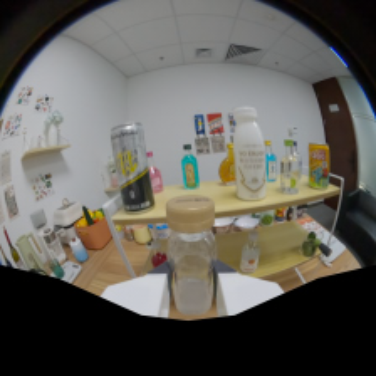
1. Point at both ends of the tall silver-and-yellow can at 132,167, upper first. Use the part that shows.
125,123 and 142,211
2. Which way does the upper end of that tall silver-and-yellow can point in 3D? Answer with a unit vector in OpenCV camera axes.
[-0.14, -0.95, -0.26]
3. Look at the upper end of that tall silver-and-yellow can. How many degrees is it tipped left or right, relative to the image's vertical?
left by 11 degrees
